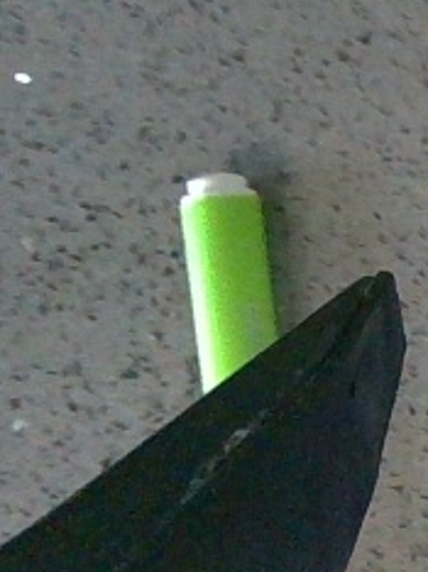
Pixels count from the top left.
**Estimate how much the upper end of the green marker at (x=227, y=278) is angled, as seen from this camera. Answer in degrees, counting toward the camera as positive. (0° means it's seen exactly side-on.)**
-7

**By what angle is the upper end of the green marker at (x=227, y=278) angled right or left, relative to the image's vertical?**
5 degrees left

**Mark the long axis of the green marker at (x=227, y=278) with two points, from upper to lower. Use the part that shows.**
(x=218, y=174) and (x=237, y=384)

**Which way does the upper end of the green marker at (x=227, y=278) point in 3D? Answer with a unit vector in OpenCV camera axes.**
[-0.11, -0.99, 0.12]

